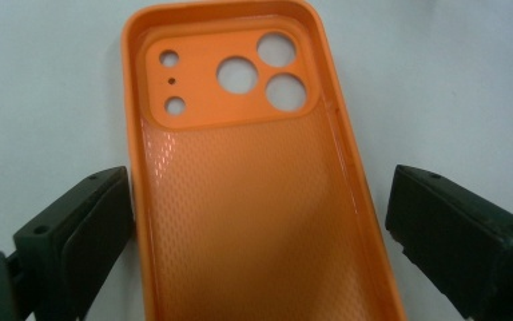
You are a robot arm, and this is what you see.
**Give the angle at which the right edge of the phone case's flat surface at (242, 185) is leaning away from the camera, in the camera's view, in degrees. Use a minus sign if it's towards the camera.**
8

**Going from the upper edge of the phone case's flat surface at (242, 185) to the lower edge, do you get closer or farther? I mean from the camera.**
closer

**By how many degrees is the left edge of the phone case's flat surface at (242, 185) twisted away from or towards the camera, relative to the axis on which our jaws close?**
5 deg towards the camera

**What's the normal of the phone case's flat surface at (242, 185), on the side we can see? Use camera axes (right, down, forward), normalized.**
[0.18, -0.25, -0.95]

